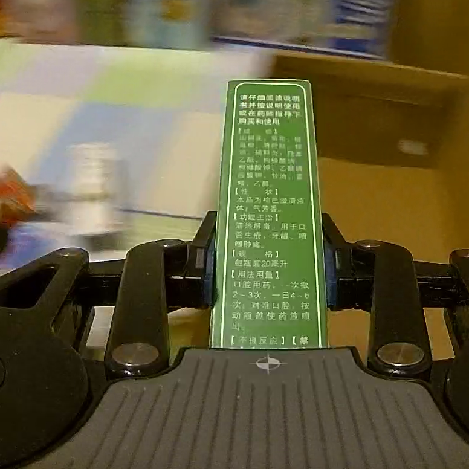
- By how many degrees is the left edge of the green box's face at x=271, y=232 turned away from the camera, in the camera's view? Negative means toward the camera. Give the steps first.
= Normal (right, down, forward): (-0.06, -0.44, -0.90)
Result: 0
